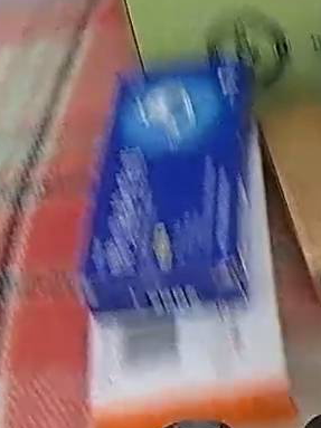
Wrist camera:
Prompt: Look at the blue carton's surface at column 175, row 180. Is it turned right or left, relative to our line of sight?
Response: Left

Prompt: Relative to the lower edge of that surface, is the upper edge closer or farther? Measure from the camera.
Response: Farther

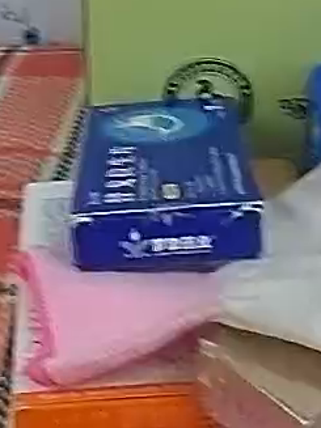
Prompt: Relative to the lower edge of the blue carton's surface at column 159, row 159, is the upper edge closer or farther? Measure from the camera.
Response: Farther

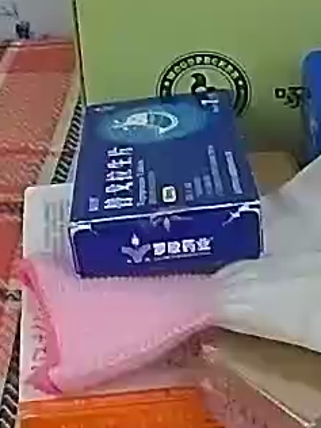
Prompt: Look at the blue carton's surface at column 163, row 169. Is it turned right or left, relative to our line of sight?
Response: Left

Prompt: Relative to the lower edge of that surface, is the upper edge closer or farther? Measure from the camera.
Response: Farther

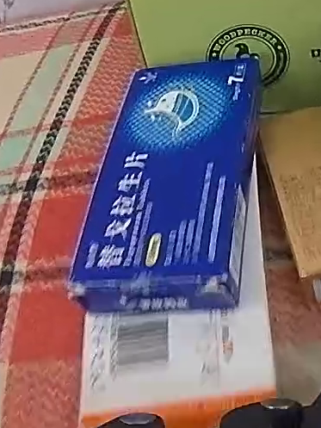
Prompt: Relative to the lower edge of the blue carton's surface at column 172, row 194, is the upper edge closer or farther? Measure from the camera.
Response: Farther

